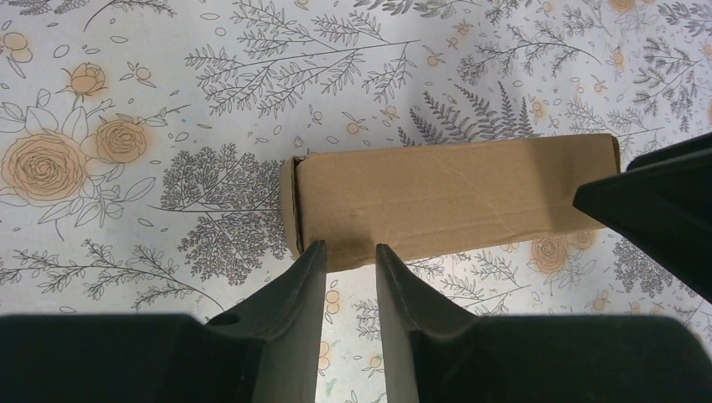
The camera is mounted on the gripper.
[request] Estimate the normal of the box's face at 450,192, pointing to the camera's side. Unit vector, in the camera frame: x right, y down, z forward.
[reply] (0.26, -0.07, -0.96)
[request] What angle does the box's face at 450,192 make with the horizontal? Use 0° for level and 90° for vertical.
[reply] 3°.
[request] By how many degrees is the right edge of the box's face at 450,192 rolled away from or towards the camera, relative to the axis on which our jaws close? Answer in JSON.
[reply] {"direction": "away", "degrees": 15}
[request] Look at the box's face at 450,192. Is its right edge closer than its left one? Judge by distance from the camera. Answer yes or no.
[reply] No.
